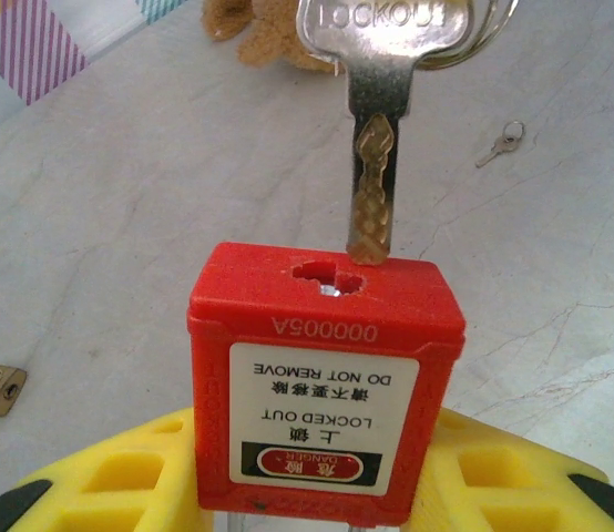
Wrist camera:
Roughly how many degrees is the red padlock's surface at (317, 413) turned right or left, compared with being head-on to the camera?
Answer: 1° left.
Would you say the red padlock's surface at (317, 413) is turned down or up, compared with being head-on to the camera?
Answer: Down.
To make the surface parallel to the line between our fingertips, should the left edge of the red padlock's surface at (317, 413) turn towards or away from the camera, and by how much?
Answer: Turn it 3° towards the camera.
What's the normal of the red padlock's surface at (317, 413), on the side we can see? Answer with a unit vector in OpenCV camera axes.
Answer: [-0.04, 0.41, -0.91]
